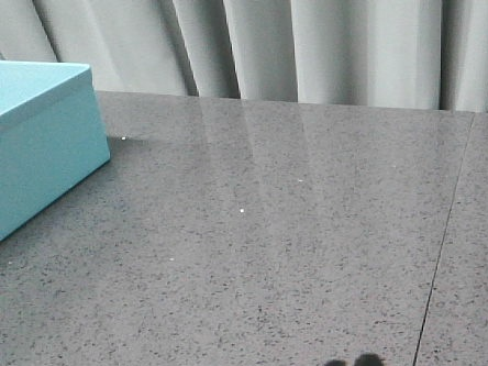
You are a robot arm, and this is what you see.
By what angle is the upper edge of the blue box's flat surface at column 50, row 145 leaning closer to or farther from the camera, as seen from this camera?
10 deg closer to the camera
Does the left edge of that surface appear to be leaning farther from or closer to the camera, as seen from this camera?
closer to the camera
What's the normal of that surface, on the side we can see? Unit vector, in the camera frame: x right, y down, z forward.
(0.91, 0.15, -0.39)
